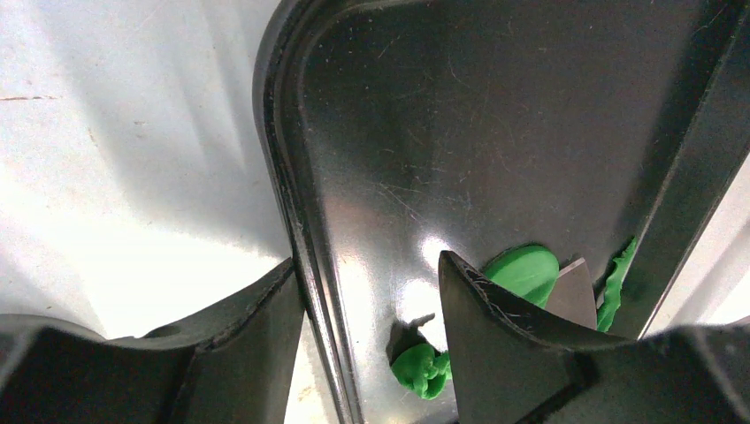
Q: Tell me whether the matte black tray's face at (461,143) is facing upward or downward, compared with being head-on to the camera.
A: Down.
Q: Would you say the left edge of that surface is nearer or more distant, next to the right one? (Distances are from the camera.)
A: Nearer.
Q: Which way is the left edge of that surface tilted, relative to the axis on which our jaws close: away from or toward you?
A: Toward.
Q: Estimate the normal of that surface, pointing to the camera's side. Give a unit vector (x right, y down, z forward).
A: x=0.41, y=0.51, z=-0.76
